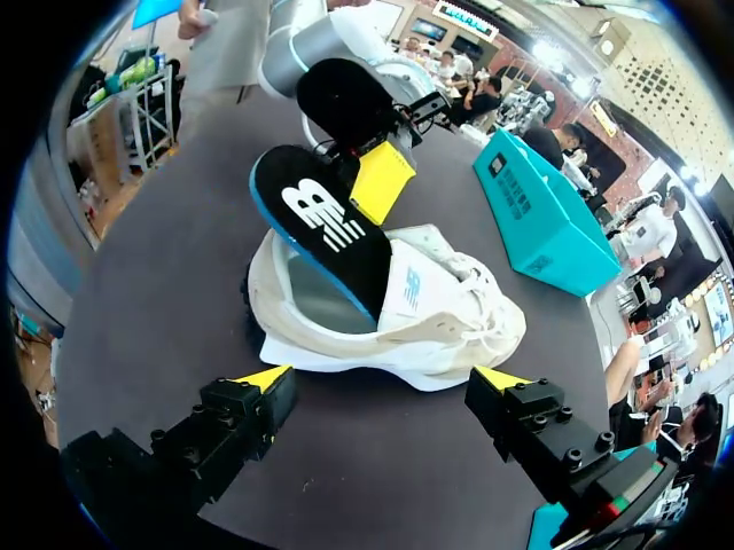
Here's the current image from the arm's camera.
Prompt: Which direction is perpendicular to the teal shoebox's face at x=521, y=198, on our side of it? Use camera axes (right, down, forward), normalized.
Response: [-0.95, -0.23, -0.21]

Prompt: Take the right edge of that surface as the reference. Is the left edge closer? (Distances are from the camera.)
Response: no

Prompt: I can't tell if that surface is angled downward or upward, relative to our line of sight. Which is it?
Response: up

